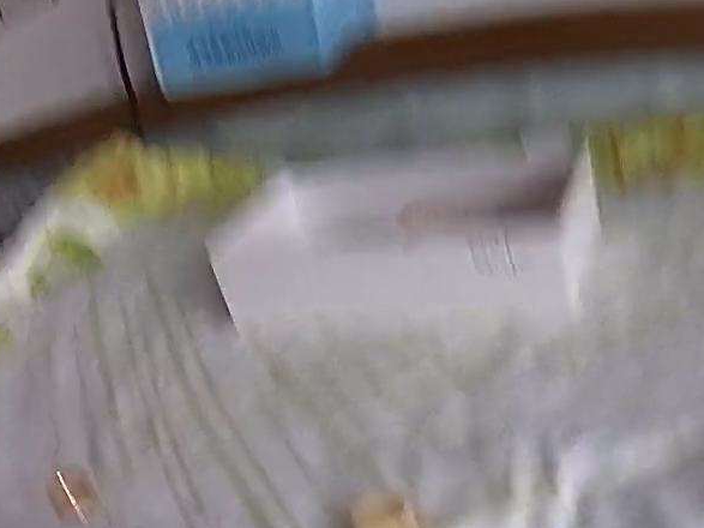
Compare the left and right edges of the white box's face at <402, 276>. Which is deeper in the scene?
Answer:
Left.
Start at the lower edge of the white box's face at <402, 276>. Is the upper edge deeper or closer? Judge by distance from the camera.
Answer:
Closer.
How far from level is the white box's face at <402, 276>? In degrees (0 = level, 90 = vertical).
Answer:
89 degrees.
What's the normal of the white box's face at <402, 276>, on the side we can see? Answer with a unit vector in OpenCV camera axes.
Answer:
(-0.39, 0.49, -0.78)
